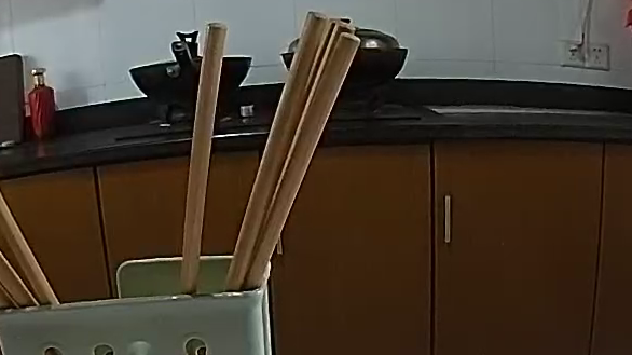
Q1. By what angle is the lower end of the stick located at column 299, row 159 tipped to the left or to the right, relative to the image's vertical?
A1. left by 21°

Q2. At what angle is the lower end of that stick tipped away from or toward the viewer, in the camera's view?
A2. away by 24°

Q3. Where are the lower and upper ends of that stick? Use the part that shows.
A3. column 250, row 289 and column 350, row 31

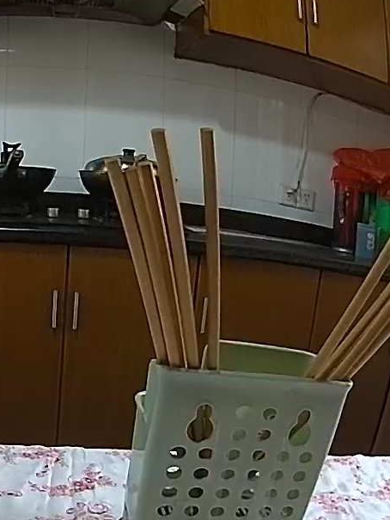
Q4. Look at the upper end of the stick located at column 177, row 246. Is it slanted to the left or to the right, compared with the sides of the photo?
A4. left

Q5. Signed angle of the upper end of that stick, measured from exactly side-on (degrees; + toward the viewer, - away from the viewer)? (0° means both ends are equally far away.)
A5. 28

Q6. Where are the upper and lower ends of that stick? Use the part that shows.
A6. column 156, row 128 and column 192, row 366

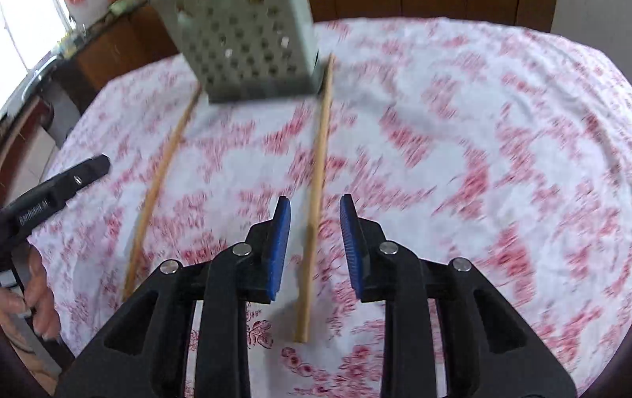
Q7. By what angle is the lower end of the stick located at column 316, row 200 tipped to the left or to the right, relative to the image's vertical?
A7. left by 6°

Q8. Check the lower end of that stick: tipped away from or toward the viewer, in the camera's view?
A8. toward

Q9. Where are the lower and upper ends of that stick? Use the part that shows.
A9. column 299, row 342 and column 331, row 54

